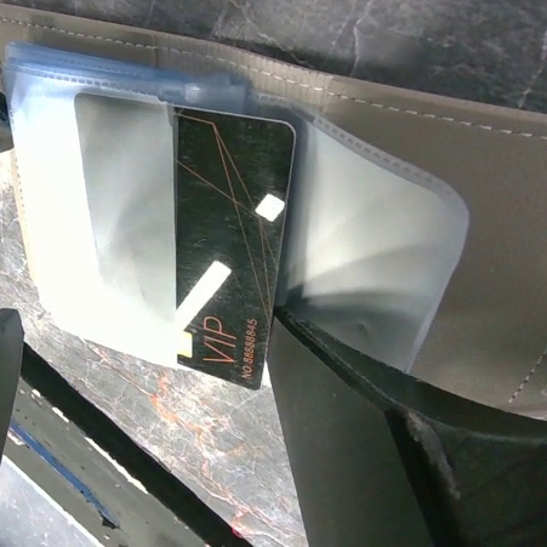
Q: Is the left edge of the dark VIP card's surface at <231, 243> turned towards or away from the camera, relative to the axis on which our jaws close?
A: Away.
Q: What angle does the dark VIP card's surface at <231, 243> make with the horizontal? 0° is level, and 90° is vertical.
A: 9°.
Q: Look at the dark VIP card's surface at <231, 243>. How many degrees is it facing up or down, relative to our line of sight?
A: 33° down.
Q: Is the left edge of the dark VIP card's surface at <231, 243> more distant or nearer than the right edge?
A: More distant.
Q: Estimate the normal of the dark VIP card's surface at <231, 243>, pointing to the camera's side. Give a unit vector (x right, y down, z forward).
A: [-0.23, 0.57, -0.79]
